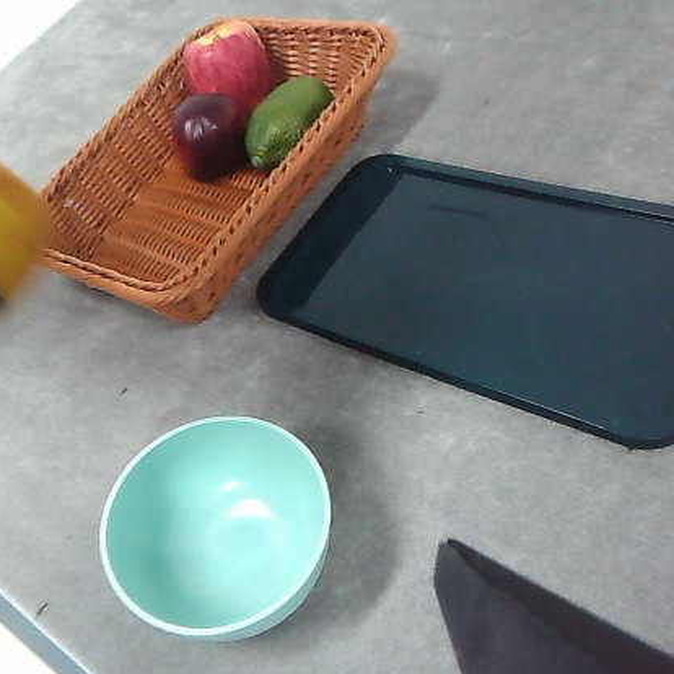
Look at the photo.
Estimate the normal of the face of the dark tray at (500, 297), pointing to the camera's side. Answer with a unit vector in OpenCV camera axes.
(-0.17, -0.63, -0.76)
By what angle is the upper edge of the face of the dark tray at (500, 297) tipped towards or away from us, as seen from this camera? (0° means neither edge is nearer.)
Away from us by 42 degrees
